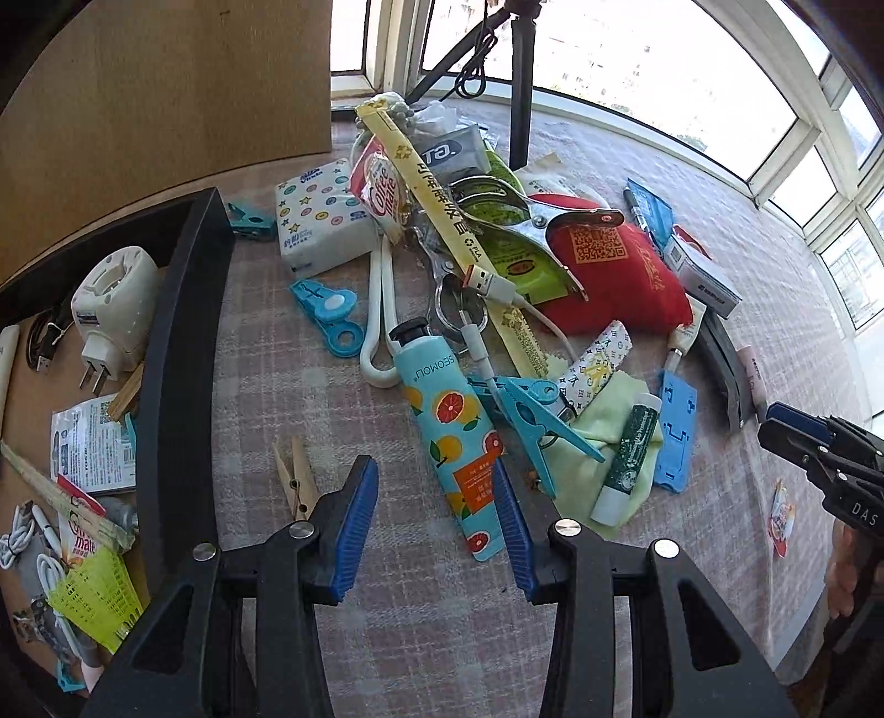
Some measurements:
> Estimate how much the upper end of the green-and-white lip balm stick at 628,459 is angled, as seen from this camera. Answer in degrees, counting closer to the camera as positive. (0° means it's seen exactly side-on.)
-6
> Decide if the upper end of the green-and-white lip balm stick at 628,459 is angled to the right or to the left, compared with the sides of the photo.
To the right
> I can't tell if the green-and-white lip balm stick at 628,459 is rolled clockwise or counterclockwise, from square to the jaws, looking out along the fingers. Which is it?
Clockwise
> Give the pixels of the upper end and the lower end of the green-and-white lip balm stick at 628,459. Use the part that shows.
649,393 and 600,523
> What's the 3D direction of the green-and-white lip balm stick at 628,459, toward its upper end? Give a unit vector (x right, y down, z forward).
[0.41, -0.90, 0.16]
